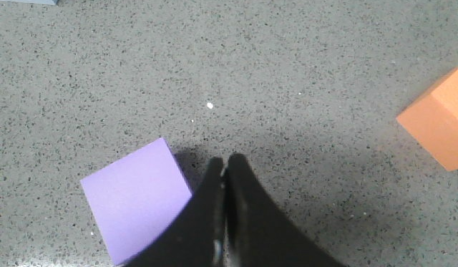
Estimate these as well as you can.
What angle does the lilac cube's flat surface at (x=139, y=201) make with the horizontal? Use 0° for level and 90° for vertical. 1°.
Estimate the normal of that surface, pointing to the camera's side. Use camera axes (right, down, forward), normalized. x=0.02, y=-0.24, z=-0.97
